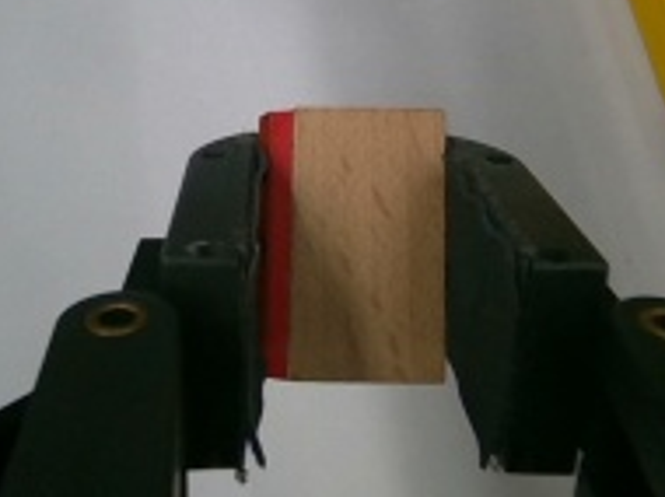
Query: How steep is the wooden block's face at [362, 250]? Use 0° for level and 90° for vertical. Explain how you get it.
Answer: Normal (right, down, forward): (0.03, 0.03, -1.00)
Up: (0.07, -0.11, -0.99)
Result: 8 degrees
